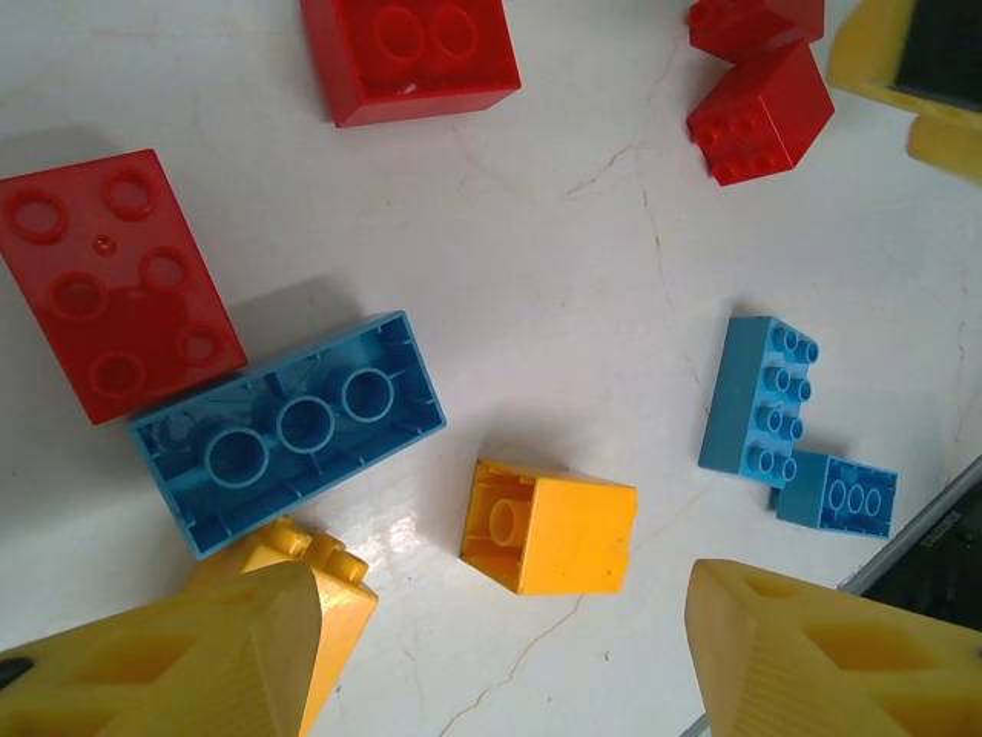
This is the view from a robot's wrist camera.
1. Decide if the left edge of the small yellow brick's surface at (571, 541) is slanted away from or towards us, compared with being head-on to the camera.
Towards.
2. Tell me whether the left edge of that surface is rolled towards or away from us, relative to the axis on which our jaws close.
Towards.
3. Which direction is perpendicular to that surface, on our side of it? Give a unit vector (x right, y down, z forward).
(0.52, 0.04, -0.85)
